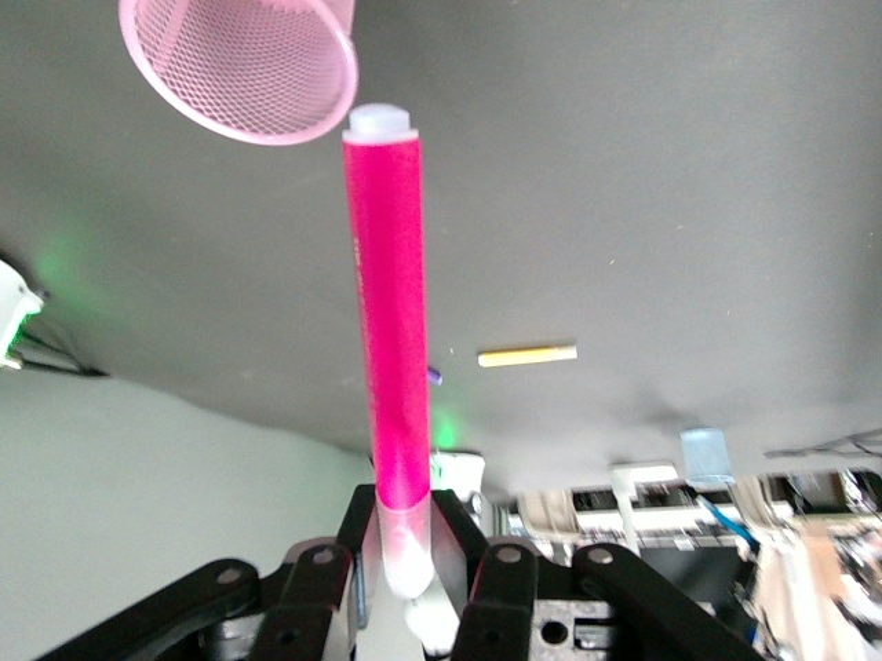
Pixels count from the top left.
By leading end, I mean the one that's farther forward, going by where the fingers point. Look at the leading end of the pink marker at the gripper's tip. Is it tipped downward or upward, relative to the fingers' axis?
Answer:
downward
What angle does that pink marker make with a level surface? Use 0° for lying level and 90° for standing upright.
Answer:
30°
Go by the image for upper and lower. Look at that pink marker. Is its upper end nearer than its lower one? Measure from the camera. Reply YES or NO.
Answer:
YES
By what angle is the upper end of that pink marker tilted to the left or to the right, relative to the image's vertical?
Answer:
4° to the left
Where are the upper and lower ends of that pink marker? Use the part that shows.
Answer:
(378,105) and (408,598)
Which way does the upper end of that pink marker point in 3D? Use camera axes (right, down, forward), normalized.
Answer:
(0.00, -0.83, -0.56)
